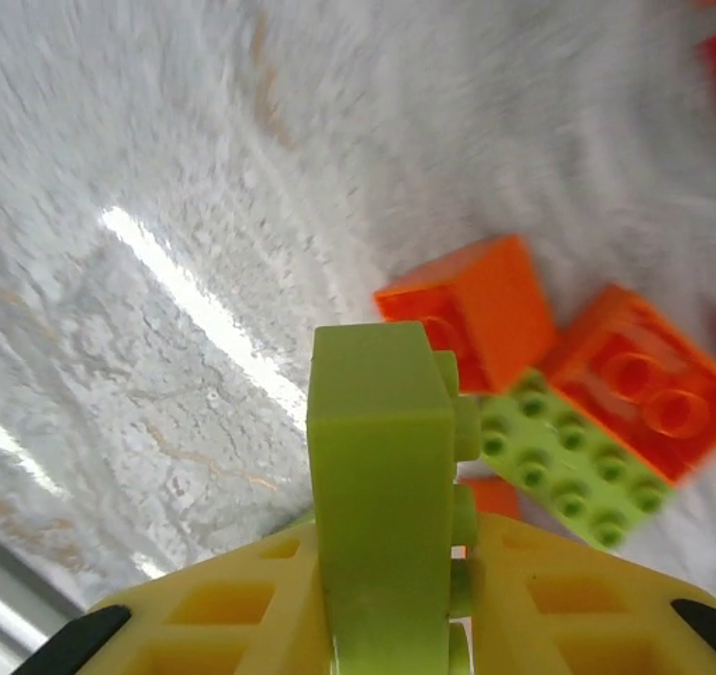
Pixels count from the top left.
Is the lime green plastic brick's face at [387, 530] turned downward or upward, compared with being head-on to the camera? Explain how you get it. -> Normal (right, down, forward): (0.01, 0.39, -0.92)
Result: downward
